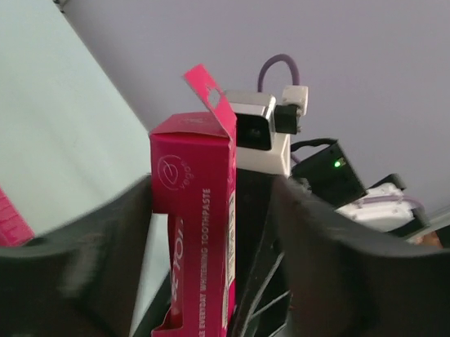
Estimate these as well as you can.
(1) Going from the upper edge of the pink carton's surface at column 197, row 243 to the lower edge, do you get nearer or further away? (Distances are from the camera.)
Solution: Further away.
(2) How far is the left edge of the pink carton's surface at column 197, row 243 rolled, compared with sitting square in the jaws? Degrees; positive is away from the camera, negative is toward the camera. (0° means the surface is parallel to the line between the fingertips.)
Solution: 4
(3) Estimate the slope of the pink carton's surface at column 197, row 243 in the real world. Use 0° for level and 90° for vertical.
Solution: 81 deg.
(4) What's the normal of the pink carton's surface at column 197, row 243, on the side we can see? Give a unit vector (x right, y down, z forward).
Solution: x=-0.04, y=0.31, z=-0.95
